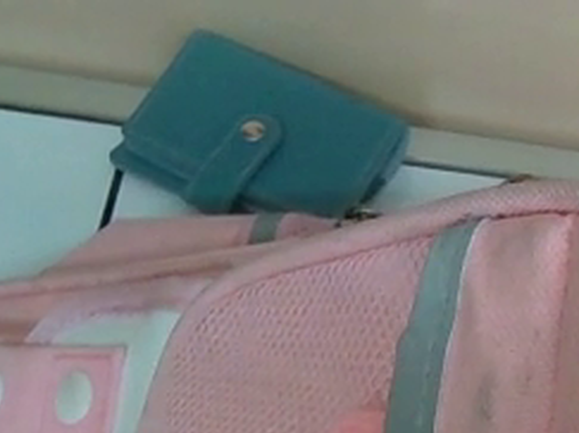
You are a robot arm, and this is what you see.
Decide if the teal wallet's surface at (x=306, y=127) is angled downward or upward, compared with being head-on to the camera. Up.
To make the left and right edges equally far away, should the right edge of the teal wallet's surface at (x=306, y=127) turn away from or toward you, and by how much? Turn it 8 deg away from me.
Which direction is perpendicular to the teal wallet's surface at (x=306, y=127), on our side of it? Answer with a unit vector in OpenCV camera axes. x=-0.13, y=-0.56, z=-0.82
